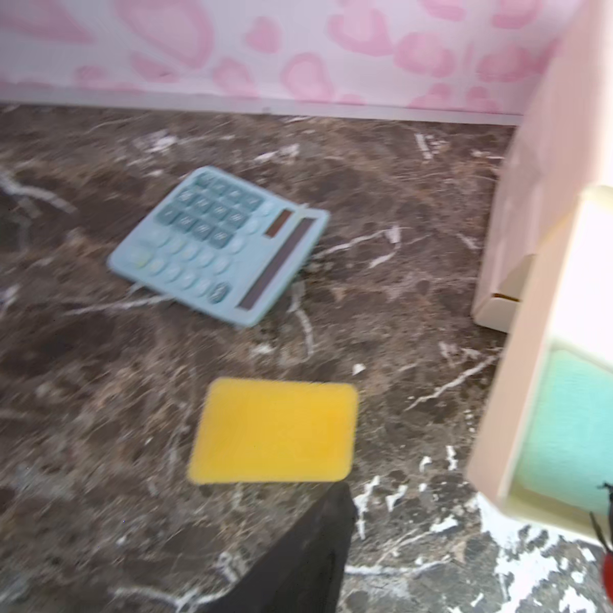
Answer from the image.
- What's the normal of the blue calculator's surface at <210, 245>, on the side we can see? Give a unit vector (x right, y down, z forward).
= x=-0.25, y=-0.42, z=-0.88
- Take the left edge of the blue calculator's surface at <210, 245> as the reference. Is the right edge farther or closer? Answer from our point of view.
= closer
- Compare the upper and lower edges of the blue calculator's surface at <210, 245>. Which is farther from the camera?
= upper
